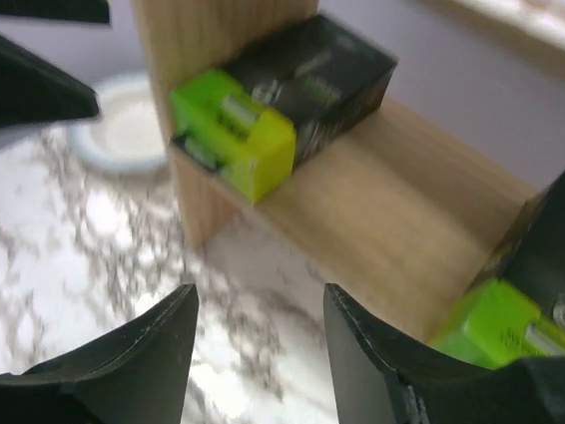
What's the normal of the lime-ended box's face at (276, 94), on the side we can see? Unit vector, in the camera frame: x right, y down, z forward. [0.09, -0.55, -0.83]
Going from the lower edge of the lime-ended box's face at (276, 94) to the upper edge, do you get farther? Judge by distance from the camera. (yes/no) Yes.
